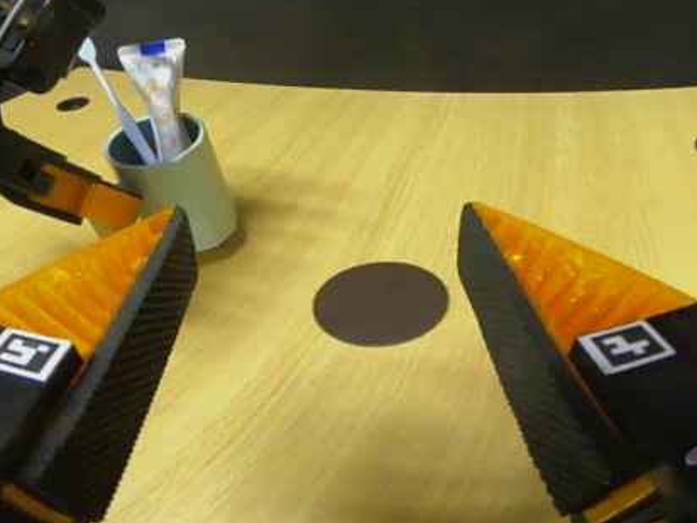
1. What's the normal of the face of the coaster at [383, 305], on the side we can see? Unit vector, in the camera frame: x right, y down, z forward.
[-0.08, -0.70, -0.71]
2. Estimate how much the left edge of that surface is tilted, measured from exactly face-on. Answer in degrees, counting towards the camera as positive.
-3
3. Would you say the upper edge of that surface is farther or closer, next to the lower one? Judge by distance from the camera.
Farther
